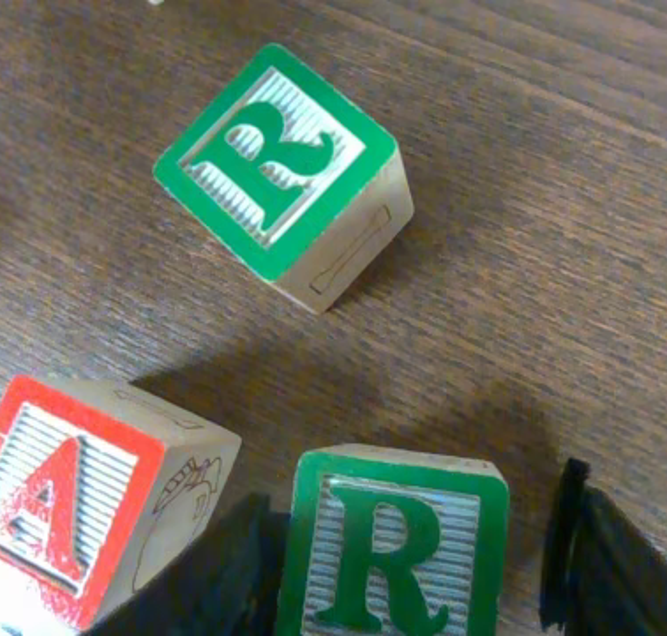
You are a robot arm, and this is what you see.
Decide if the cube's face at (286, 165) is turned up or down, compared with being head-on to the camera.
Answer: up
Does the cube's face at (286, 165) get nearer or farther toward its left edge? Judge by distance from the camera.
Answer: farther
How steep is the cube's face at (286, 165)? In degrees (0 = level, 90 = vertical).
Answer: 0°
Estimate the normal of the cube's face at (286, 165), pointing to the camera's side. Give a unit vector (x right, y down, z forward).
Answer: (-0.22, -0.16, -0.96)
